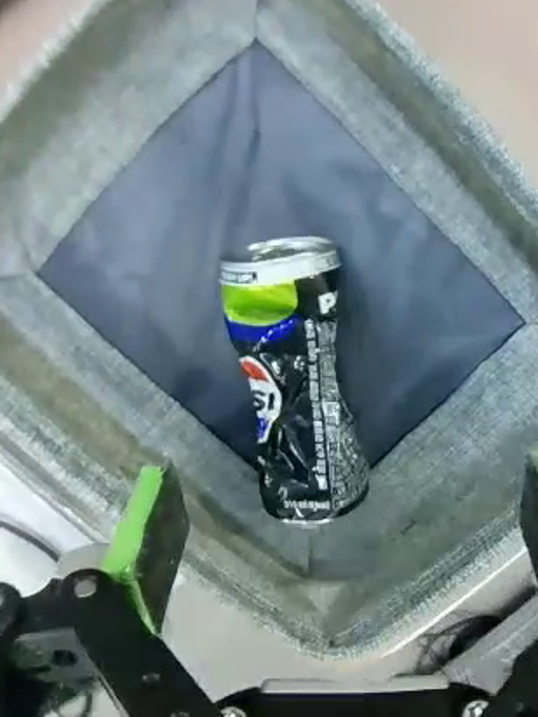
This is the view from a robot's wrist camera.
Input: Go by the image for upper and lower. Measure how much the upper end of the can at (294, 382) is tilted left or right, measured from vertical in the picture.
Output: Left by 11°
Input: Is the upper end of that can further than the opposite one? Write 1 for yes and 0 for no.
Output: 0
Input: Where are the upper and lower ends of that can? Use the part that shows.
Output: (268, 240) and (322, 524)
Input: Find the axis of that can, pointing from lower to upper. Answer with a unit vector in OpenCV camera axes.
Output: (-0.19, -0.94, -0.30)
